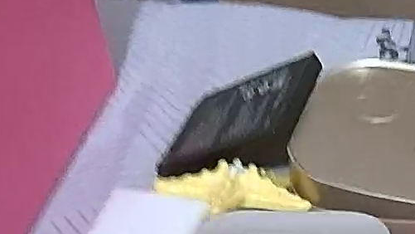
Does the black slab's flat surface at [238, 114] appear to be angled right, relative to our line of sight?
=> no
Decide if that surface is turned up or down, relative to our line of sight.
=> up
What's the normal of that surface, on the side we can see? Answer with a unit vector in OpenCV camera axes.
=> [-0.55, -0.73, -0.40]
